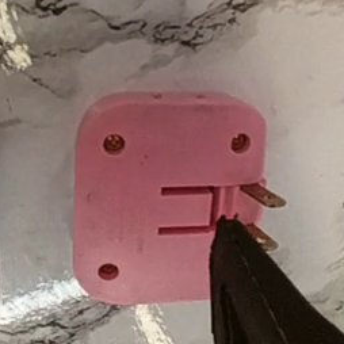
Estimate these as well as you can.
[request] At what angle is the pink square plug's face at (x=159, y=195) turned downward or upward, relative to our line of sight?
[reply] down by 21 degrees
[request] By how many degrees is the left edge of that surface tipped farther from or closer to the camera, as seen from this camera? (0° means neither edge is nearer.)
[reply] closer by 10 degrees
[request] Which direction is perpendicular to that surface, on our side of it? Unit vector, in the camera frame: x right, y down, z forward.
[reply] (0.19, 0.31, -0.93)
